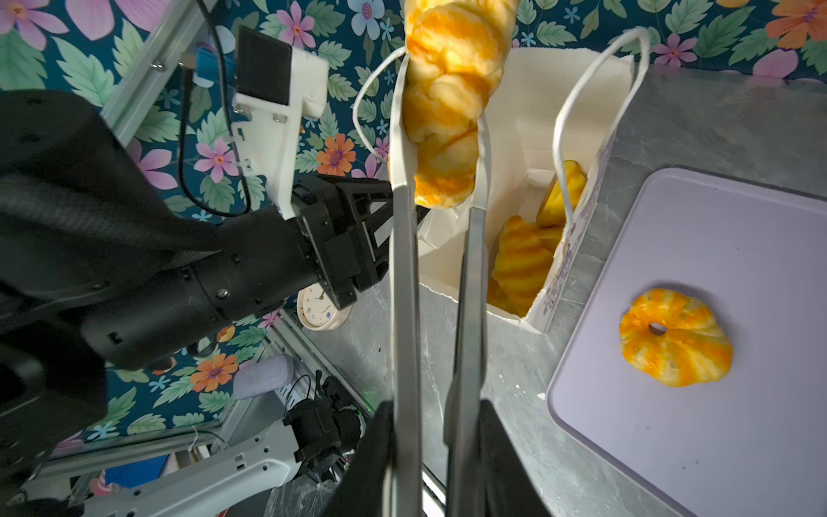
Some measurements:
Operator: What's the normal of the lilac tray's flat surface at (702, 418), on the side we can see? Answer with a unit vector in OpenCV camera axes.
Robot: x=-0.47, y=-0.26, z=-0.84
